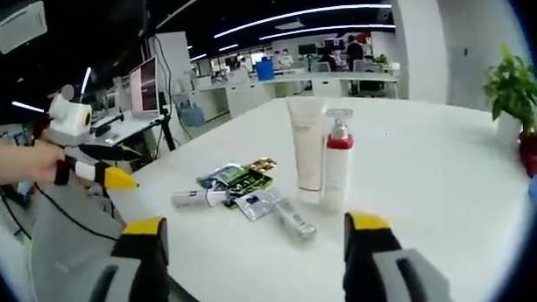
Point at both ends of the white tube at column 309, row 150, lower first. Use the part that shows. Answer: column 310, row 203 and column 305, row 96
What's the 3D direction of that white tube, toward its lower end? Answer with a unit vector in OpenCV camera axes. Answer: x=0.13, y=0.91, z=0.39
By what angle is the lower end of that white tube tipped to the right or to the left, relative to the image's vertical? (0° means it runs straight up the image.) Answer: right by 2°
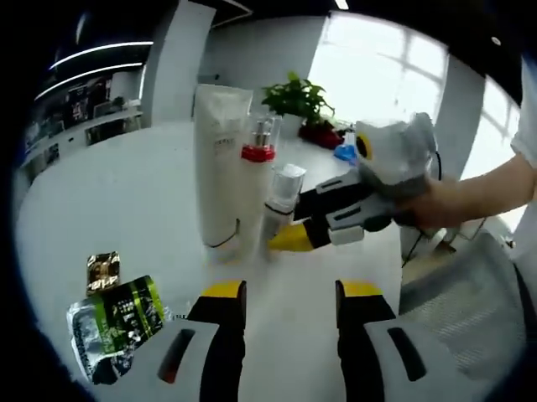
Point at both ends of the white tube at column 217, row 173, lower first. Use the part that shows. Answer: column 223, row 261 and column 223, row 84
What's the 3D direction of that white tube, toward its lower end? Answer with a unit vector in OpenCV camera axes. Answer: x=-0.12, y=0.83, z=0.54
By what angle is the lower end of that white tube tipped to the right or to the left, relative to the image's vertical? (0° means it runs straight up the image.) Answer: 0°
